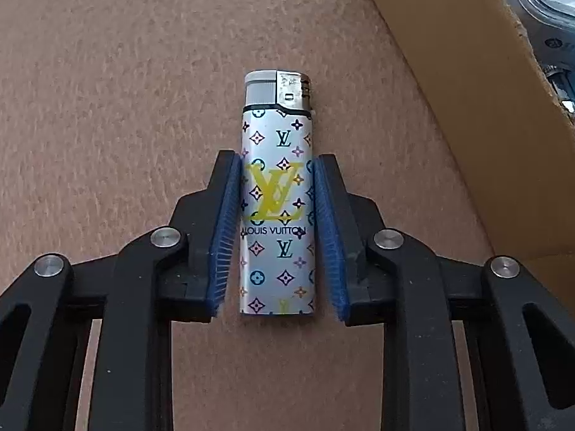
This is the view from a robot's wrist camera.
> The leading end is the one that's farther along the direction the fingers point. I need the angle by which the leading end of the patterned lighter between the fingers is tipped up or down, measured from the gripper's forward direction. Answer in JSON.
{"direction": "up", "degrees": 51}
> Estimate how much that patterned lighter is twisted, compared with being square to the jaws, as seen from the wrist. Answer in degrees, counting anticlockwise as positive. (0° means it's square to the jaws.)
0
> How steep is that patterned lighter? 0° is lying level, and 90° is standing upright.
6 deg
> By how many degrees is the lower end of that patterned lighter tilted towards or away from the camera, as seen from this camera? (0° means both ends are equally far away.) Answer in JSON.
{"direction": "towards", "degrees": 4}
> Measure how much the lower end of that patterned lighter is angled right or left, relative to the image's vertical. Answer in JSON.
{"direction": "none", "degrees": 0}
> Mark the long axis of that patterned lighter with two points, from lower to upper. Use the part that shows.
x=276, y=314 and x=275, y=70
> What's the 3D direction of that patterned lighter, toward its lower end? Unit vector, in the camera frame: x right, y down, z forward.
[0.01, 1.00, -0.01]
